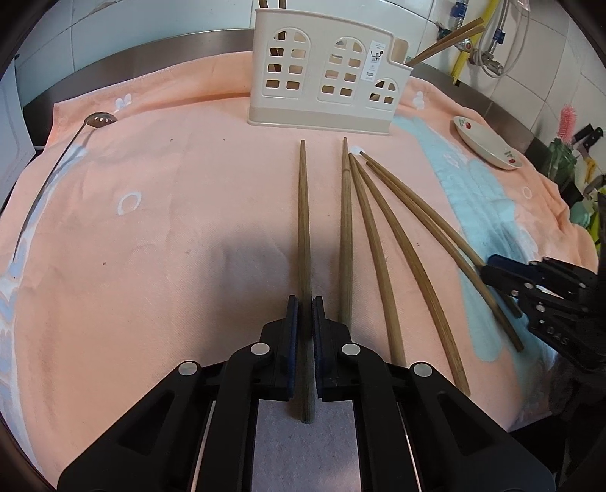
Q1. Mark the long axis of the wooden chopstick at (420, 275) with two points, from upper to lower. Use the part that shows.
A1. (355, 160) and (465, 397)

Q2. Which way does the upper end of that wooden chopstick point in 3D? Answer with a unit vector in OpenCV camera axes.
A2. [-0.23, -0.81, 0.53]

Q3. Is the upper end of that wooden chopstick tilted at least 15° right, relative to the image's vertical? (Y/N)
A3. N

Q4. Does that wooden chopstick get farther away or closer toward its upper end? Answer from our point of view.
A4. farther away

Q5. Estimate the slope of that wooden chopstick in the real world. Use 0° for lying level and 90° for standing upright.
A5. 0°

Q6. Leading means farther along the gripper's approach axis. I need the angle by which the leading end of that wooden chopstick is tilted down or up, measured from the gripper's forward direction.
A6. 41° up

